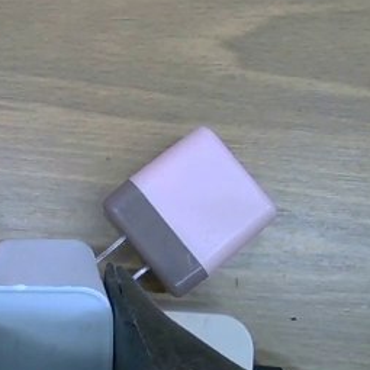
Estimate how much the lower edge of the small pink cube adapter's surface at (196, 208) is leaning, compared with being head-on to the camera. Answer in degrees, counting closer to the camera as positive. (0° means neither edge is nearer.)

6

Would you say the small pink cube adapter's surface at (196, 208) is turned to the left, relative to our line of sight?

no

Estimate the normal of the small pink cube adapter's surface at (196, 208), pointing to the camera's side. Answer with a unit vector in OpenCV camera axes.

[0.18, -0.14, -0.97]

